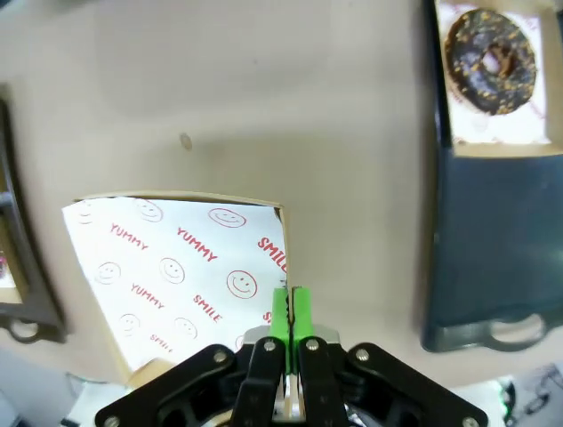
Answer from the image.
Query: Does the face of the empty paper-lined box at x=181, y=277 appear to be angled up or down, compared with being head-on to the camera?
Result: Down.
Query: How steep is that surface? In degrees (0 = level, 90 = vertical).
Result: 4 degrees.
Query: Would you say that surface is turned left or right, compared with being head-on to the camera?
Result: Left.
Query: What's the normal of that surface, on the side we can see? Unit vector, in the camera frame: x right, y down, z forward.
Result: [-0.18, 0.33, -0.93]
